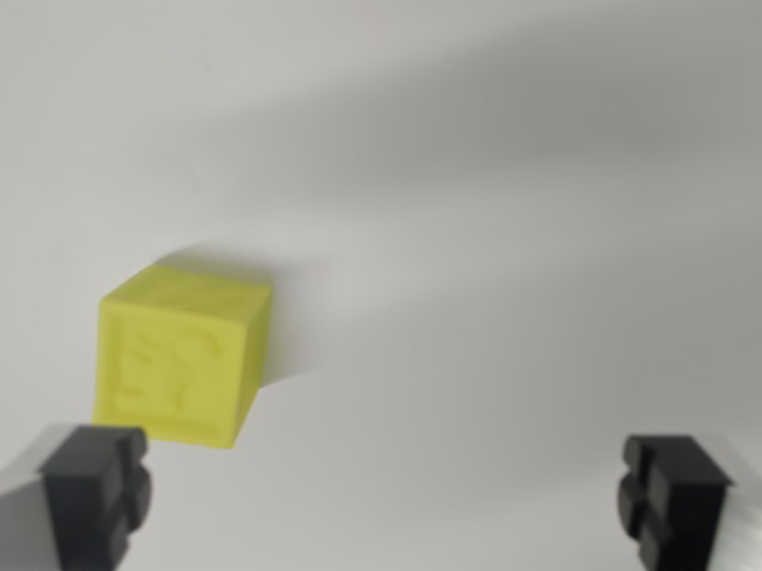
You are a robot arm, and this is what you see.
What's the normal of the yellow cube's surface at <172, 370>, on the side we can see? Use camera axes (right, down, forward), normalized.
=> x=-0.06, y=0.20, z=-0.98
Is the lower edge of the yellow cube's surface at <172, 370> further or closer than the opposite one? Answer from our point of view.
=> Further.
